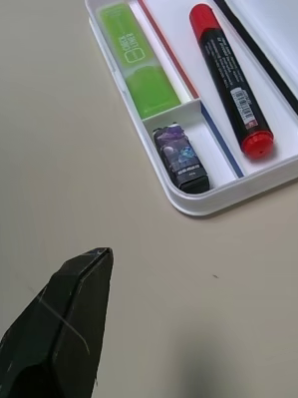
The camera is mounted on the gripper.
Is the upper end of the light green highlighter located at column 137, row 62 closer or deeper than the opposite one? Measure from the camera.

Deeper

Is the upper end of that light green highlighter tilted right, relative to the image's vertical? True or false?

False

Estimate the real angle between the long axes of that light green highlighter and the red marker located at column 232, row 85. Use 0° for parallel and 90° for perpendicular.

8°

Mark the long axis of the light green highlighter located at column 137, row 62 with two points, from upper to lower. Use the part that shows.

column 108, row 5 and column 164, row 113

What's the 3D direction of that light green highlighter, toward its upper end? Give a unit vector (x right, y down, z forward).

x=-0.33, y=-0.76, z=0.56

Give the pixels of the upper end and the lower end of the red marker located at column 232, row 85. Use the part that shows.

column 197, row 5 and column 263, row 158

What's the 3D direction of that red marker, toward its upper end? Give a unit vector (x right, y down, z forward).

x=-0.20, y=-0.82, z=0.54

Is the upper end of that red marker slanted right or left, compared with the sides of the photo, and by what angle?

Left by 23°

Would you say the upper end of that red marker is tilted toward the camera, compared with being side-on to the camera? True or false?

False

